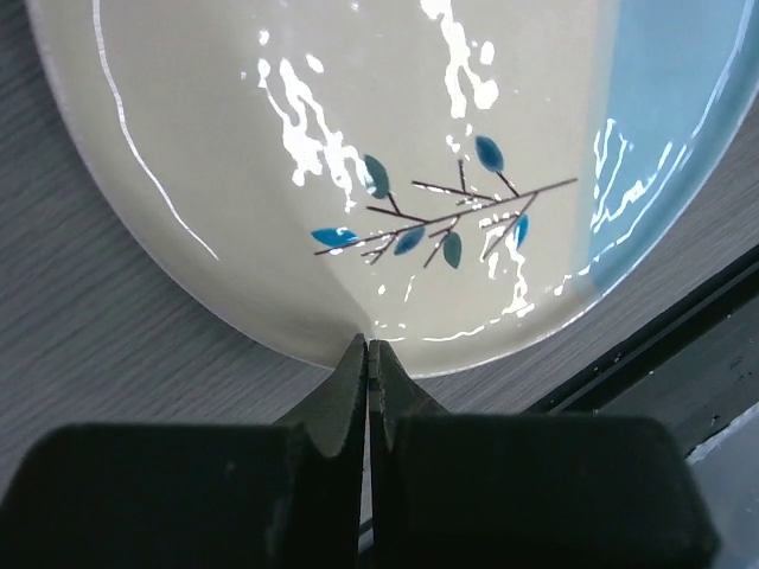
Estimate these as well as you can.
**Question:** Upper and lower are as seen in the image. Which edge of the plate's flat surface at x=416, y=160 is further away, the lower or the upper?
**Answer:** Lower

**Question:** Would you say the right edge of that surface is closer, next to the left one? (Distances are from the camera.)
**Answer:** No

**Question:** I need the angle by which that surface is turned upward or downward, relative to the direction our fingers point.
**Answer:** Up by 23°

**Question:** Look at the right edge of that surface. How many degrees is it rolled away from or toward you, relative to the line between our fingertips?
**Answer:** Away by 20°

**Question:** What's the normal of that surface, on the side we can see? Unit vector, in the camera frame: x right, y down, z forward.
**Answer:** x=0.35, y=0.42, z=-0.84

